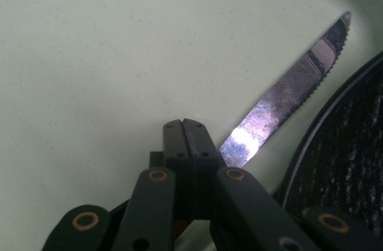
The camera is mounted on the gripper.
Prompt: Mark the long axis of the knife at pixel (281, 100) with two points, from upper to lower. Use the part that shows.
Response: (358, 16) and (224, 162)

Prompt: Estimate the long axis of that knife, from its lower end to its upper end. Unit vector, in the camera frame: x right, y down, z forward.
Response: x=0.67, y=-0.74, z=0.04

